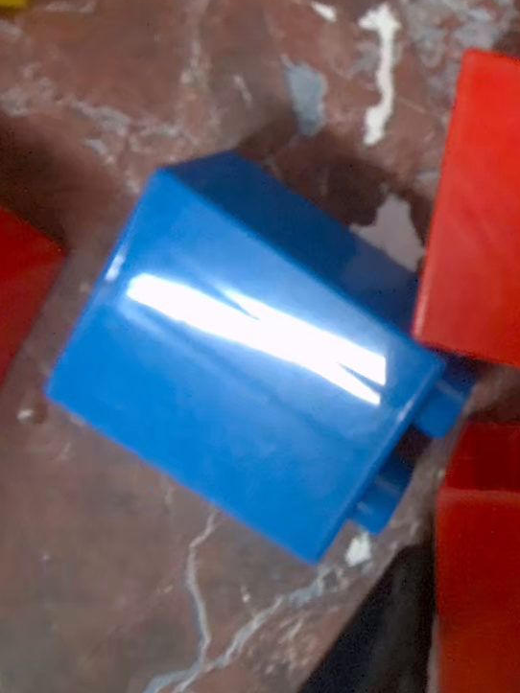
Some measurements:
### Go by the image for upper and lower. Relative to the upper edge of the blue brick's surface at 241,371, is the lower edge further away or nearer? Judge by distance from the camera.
Further away.

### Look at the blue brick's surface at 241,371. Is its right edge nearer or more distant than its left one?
Nearer.

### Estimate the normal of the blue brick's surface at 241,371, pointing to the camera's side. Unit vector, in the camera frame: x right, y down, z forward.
[-0.44, 0.38, -0.81]

